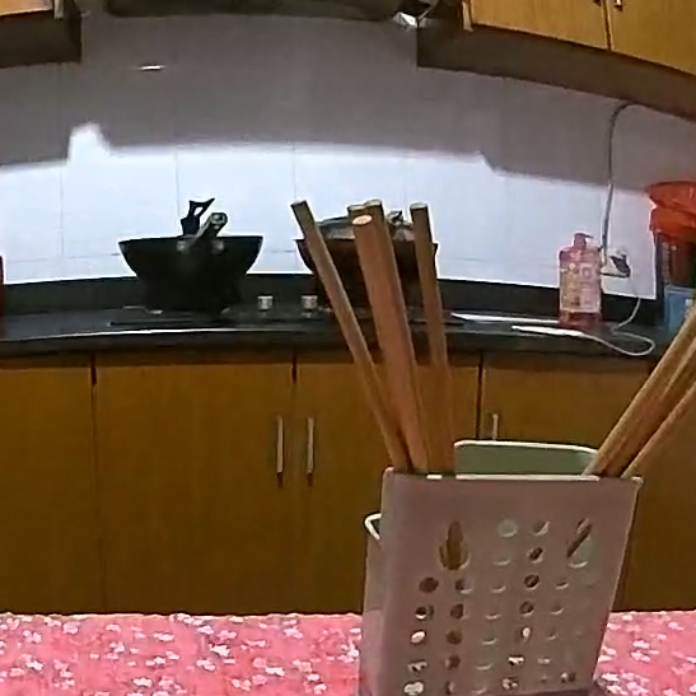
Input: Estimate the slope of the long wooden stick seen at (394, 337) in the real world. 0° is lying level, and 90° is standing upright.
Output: 63 deg
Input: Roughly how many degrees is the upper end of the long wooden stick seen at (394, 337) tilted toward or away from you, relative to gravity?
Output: 25 deg toward
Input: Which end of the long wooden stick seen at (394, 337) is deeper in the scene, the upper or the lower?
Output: lower
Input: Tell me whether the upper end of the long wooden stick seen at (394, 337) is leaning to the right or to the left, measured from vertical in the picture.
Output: left
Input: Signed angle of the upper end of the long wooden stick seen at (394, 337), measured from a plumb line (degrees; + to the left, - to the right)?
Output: 13
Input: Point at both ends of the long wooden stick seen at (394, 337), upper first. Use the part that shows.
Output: (365, 203) and (418, 471)
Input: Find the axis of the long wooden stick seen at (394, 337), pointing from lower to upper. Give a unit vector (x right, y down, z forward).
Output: [-0.19, -0.87, -0.46]
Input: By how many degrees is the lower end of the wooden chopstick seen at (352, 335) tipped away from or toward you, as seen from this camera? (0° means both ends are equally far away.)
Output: 13 deg away
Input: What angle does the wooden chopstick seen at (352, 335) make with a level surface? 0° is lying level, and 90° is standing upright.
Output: 66 deg
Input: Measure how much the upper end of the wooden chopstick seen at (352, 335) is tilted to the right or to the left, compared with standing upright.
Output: 22 deg left
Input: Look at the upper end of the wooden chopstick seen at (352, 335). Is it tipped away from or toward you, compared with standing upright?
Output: toward
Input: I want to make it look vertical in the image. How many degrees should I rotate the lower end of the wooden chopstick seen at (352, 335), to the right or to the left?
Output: turn it 21 deg left
